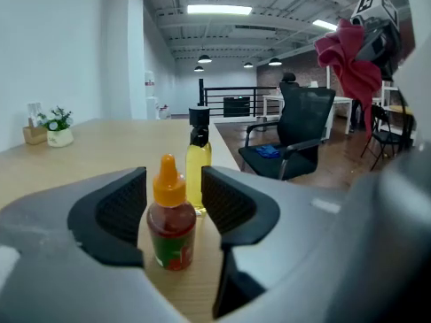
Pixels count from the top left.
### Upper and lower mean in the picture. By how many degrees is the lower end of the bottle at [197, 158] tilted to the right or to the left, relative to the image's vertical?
6° to the left

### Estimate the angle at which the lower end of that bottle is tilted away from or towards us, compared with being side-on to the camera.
28° away from us

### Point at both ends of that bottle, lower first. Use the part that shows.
[190, 214] and [201, 107]

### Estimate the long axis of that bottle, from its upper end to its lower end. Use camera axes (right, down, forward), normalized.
(-0.12, 0.90, 0.41)

